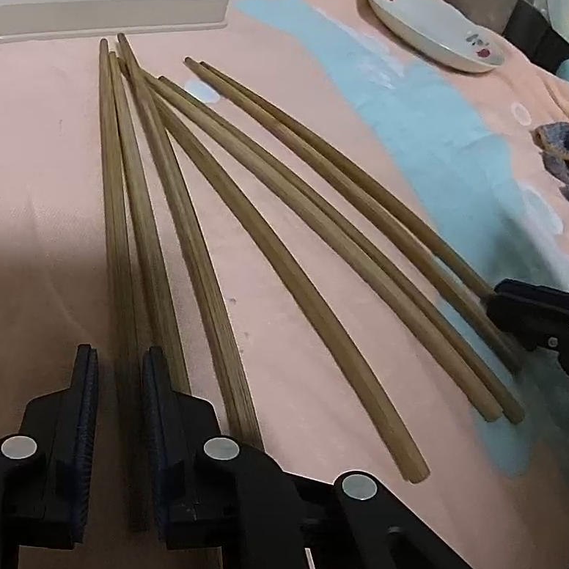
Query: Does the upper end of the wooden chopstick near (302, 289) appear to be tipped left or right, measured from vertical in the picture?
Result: Left
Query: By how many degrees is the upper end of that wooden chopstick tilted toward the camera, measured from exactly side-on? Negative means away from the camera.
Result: -19
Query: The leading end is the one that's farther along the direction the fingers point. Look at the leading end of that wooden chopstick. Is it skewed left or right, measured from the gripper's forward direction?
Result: Left
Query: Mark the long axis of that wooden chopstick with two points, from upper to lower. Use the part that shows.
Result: (160, 109) and (422, 479)
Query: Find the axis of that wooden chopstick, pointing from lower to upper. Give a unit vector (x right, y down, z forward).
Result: (-0.57, -0.78, 0.28)
